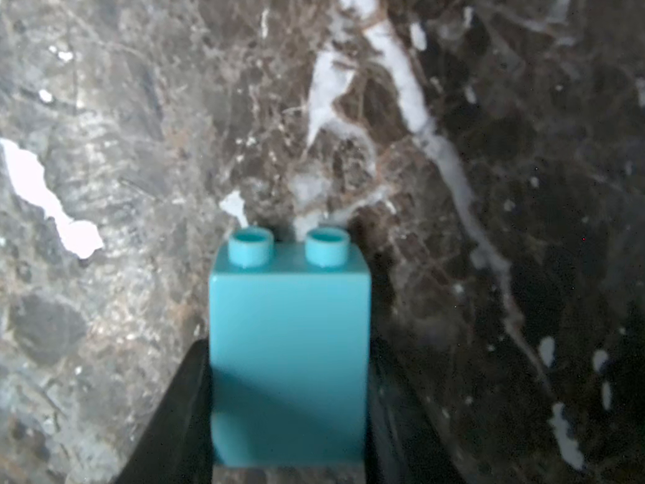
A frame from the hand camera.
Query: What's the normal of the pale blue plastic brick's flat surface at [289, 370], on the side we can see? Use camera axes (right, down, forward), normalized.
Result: [0.08, 0.35, -0.93]
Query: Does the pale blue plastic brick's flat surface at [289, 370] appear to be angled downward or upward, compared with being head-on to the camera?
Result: downward
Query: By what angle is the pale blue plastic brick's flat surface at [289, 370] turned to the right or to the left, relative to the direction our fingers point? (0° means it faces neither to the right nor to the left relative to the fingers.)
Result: to the left by 1°
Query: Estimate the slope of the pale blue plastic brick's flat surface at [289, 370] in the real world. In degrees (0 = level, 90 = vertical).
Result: 2°
